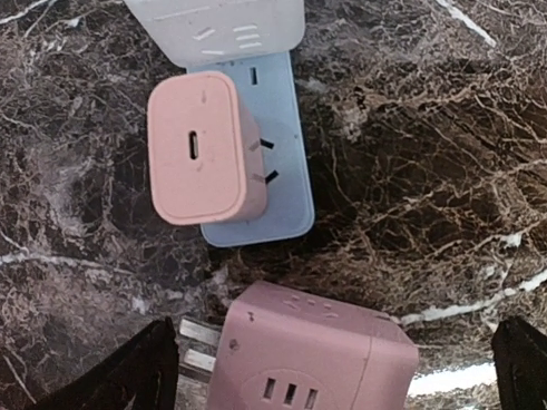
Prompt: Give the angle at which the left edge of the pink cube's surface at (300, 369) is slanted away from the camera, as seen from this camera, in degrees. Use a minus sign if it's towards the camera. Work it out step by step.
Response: Normal (right, down, forward): [-0.10, -0.08, -0.99]
Result: 2

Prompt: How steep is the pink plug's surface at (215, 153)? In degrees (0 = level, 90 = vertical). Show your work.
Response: Normal (right, down, forward): [-0.12, -0.04, -0.99]
Up: [-0.11, -0.06, -0.99]
Result: 2°.

